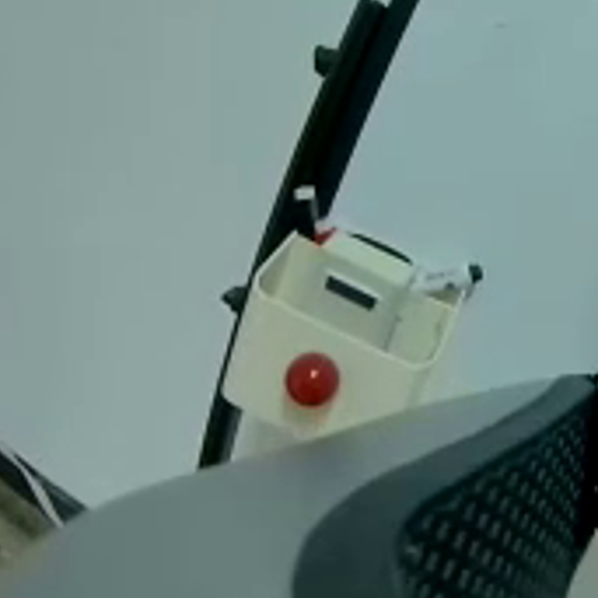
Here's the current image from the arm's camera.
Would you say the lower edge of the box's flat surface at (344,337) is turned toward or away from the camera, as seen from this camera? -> Away
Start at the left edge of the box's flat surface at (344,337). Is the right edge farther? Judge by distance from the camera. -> No
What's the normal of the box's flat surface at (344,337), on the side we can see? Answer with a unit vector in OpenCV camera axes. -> x=-0.34, y=0.30, z=-0.89
